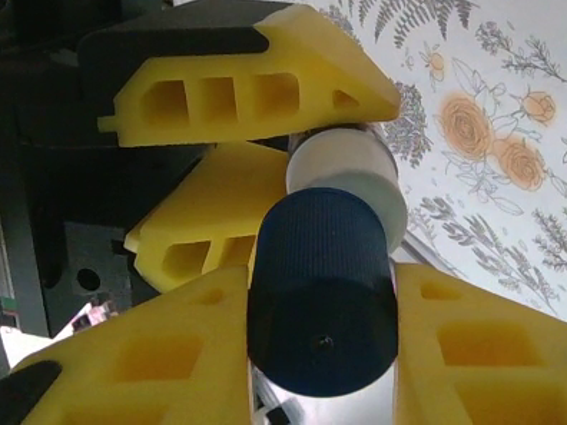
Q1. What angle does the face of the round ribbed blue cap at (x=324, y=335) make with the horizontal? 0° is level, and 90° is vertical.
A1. 57 degrees

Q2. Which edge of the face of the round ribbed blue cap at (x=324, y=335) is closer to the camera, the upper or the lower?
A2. upper

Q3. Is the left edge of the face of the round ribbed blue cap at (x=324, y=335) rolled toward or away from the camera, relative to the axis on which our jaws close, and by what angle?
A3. away by 1 degree

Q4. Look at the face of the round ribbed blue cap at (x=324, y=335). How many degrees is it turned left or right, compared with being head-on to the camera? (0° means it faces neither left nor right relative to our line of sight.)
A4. 0 degrees

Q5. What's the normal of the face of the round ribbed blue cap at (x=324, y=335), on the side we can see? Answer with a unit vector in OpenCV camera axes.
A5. (-0.07, 0.46, -0.88)

